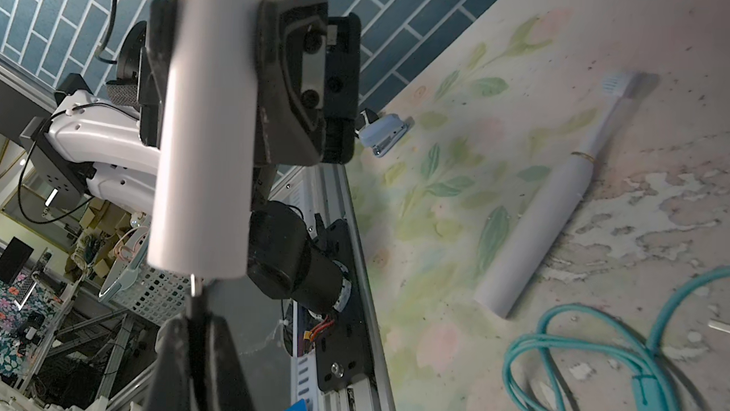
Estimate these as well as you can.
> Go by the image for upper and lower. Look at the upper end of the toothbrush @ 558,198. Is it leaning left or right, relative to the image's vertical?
Right
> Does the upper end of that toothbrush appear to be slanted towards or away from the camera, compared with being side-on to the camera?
Away
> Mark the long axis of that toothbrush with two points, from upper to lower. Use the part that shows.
637,73 and 488,309
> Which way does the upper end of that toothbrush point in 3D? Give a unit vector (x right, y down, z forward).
(0.56, -0.82, 0.13)
